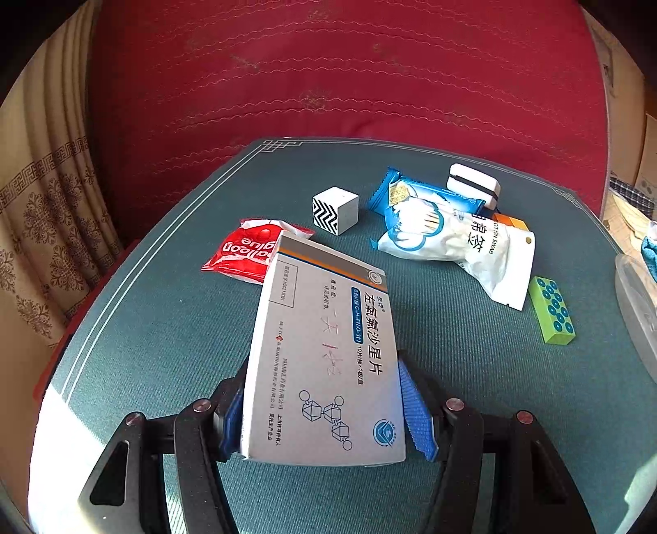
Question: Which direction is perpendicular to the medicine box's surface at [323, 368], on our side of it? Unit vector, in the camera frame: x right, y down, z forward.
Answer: (0.43, -0.61, -0.66)

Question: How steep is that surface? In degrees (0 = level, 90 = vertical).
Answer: 27°

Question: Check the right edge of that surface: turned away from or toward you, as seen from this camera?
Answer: away

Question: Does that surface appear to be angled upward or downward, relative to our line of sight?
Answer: up

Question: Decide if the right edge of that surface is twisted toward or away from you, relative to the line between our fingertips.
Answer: away

